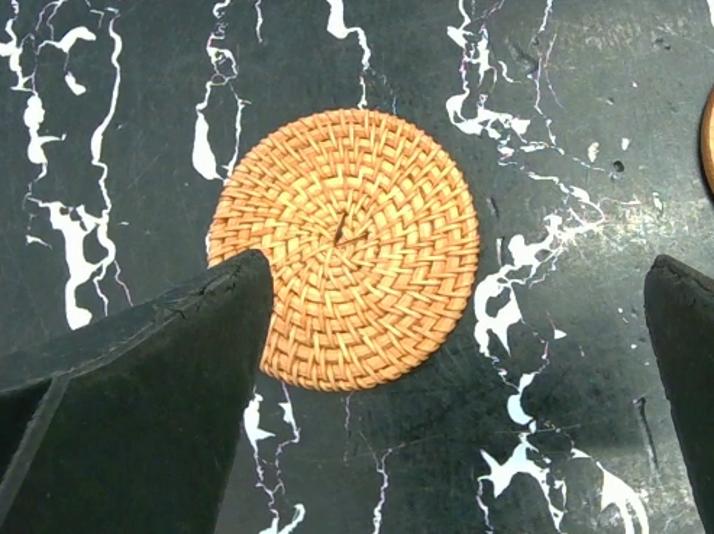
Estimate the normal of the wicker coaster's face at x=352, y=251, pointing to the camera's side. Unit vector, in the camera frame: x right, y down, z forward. [-0.25, -0.10, -0.96]
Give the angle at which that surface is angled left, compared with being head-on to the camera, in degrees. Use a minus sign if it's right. 15
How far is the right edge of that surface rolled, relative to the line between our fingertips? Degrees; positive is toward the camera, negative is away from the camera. 5
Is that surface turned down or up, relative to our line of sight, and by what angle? up by 7 deg
